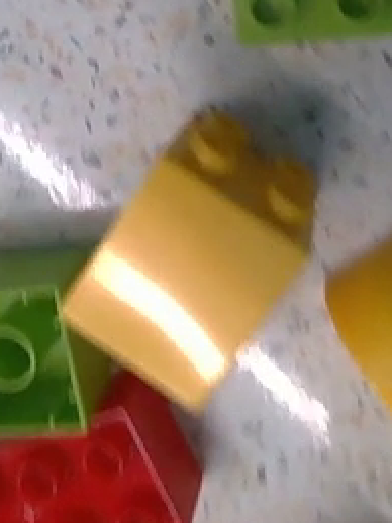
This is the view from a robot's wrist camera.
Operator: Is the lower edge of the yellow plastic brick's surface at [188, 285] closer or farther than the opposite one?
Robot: farther
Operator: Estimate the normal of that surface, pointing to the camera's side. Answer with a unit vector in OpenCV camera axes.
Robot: x=-0.17, y=0.39, z=-0.91
